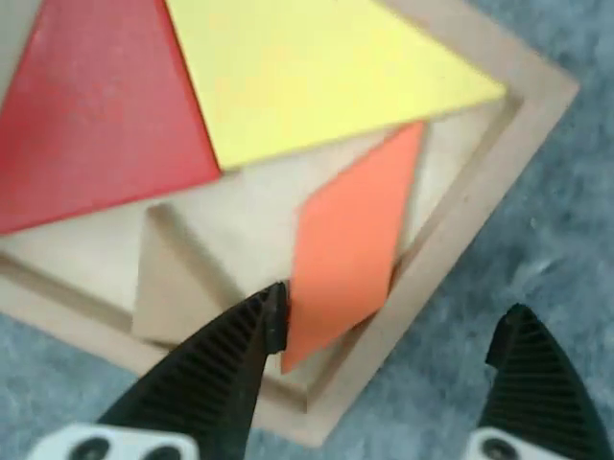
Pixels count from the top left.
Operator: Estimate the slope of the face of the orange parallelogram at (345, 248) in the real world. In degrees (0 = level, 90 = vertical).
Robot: 2 degrees
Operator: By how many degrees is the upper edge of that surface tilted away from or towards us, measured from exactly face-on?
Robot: 21 degrees towards us
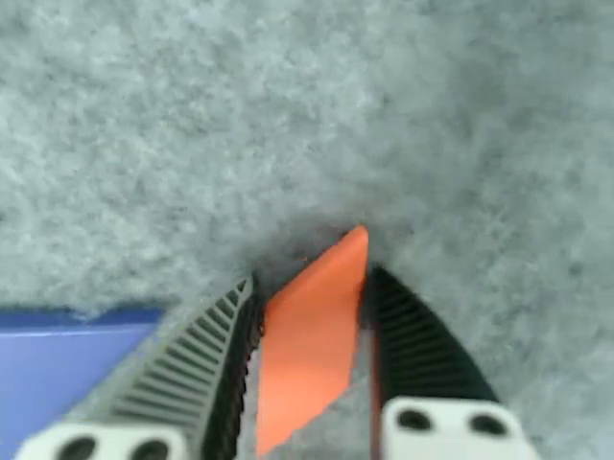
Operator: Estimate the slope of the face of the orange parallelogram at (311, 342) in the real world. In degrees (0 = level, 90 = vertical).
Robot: 4 degrees
